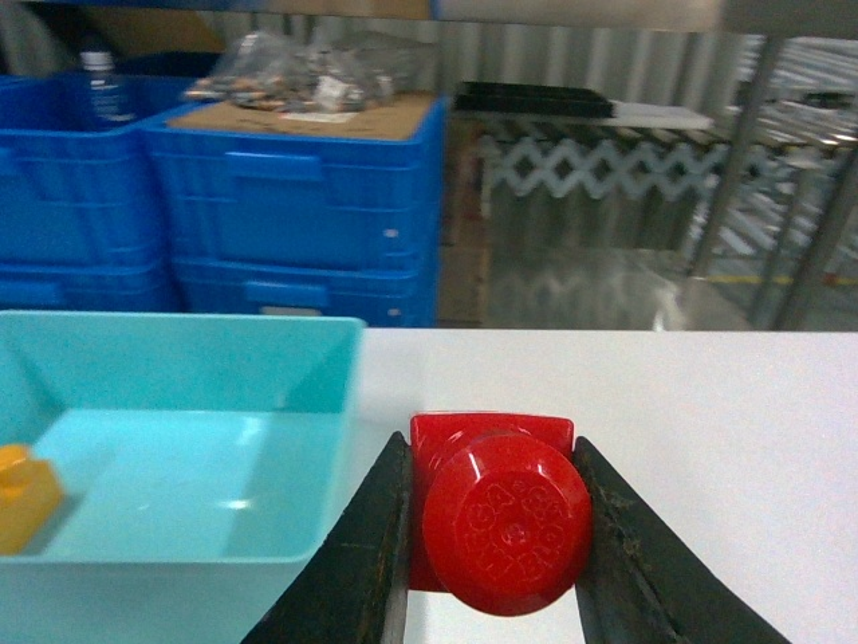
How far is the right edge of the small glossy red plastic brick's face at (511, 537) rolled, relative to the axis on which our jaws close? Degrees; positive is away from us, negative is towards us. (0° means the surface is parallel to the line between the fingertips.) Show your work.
Normal (right, down, forward): (0.01, -0.19, -0.98)
Line between the fingertips: (1.00, 0.01, -0.02)
Result: 2
